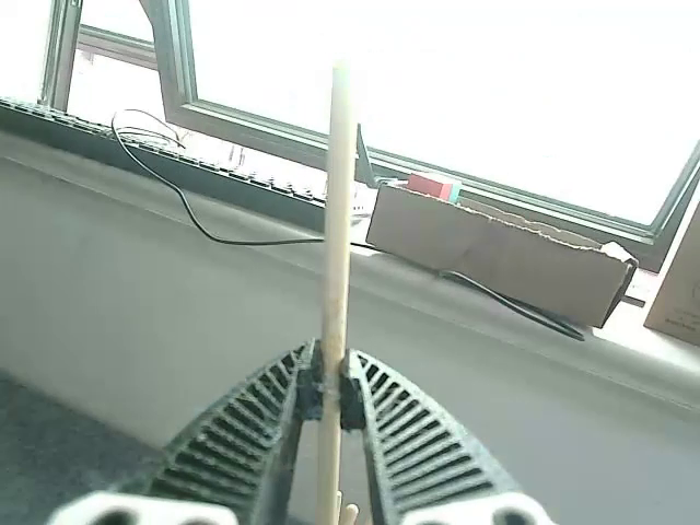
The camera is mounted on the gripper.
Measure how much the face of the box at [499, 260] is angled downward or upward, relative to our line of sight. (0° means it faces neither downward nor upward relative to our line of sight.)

13° downward

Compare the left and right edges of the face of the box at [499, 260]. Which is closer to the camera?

the right edge

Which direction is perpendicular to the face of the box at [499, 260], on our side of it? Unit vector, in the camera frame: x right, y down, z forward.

[-0.45, 0.23, -0.86]

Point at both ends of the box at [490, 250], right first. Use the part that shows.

[624, 296] and [372, 209]

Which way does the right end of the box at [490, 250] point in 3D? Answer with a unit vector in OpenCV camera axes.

[0.87, 0.34, -0.35]

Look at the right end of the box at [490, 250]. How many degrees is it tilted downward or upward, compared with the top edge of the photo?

19° downward

